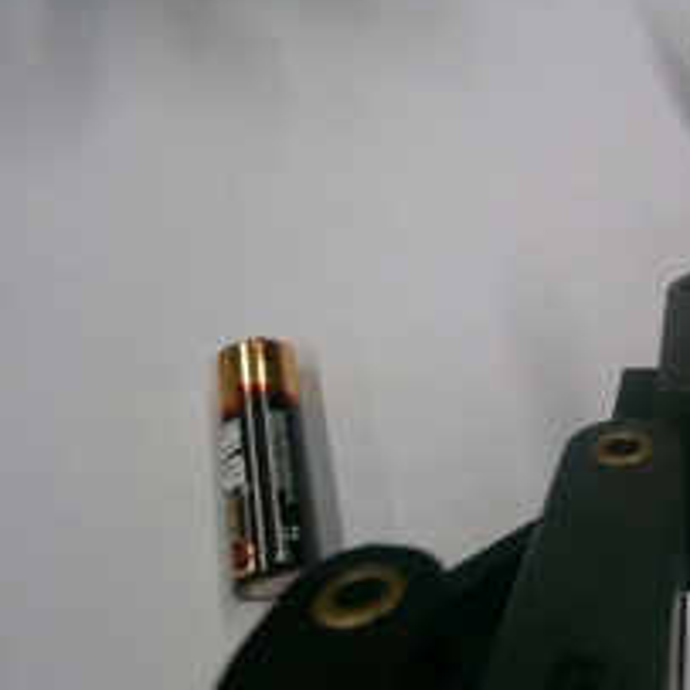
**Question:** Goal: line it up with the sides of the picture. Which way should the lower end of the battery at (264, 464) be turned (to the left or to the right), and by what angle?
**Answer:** Turn it left by 5°

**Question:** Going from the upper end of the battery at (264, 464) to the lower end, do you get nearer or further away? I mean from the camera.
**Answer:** Nearer

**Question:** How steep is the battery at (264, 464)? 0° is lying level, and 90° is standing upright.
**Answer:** 2°

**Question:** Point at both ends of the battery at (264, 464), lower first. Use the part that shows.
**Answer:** (275, 596) and (254, 338)

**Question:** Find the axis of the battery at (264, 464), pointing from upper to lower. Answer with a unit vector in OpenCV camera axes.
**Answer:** x=0.13, y=0.82, z=-0.56

